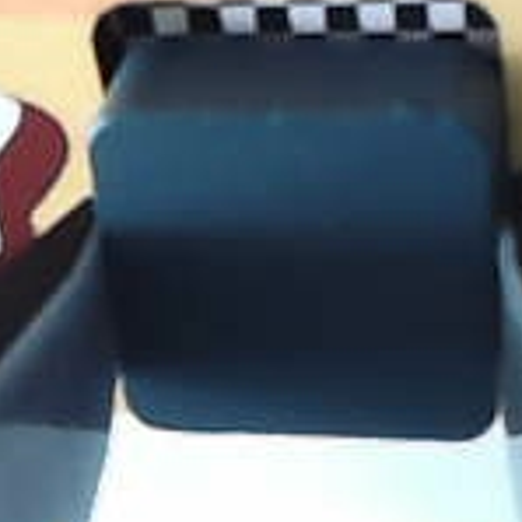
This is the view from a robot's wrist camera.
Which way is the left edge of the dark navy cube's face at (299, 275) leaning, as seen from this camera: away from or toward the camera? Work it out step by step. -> Normal (right, down, forward): [-0.14, 0.56, -0.81]
Result: away from the camera
